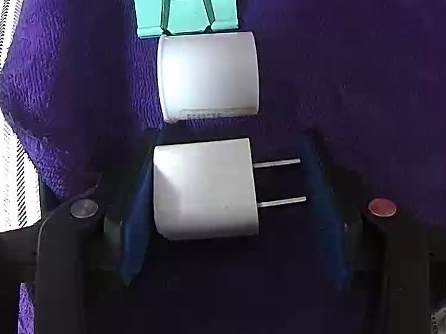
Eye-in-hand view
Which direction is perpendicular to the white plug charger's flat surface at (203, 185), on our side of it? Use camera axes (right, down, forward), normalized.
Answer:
[-0.05, -0.15, -0.99]
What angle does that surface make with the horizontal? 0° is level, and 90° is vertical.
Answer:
4°
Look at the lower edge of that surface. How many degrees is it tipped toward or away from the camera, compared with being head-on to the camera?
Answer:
Toward by 6°
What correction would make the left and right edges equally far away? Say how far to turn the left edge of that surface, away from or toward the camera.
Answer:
Turn it toward the camera by 6°
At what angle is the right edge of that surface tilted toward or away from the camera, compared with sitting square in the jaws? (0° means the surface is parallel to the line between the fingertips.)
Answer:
Toward by 2°
